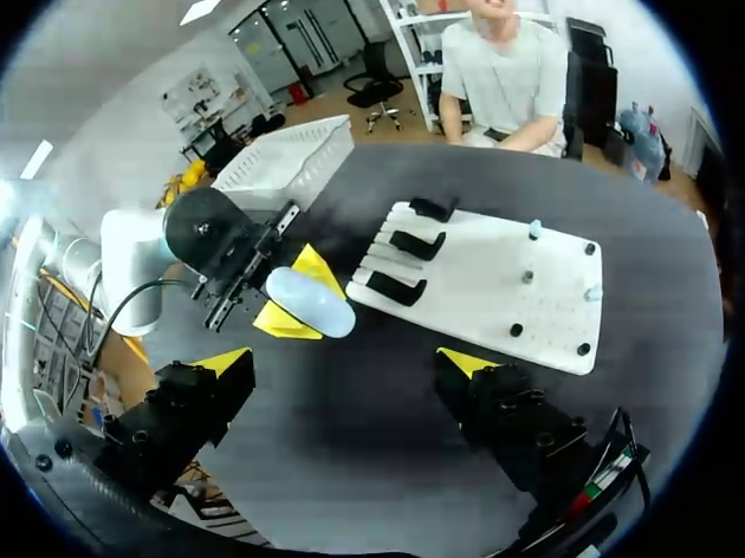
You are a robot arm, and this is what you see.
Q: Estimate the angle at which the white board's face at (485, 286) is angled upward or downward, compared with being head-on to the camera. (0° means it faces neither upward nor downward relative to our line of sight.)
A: 28° upward
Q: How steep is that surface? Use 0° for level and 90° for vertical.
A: 0°
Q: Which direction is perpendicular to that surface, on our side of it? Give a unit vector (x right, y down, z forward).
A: (-0.32, -0.50, -0.81)
